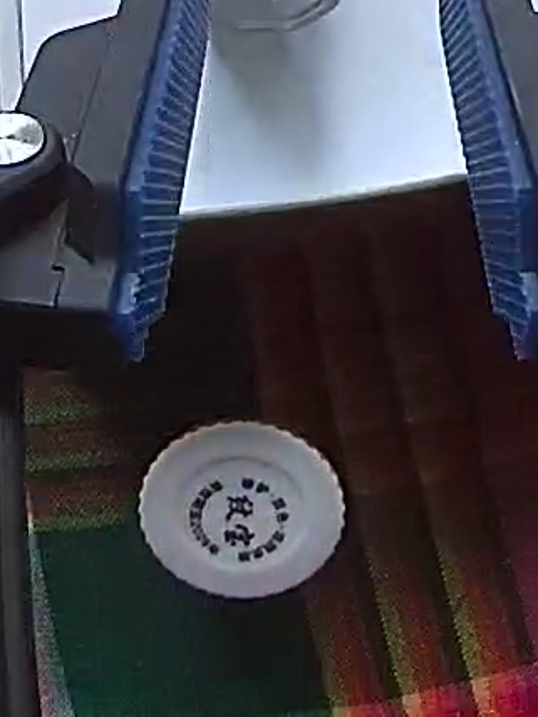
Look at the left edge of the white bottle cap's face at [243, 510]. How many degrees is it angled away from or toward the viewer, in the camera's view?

away from the viewer by 1°

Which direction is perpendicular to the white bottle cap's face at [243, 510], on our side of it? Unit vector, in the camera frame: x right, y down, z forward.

(0.01, -0.03, -1.00)

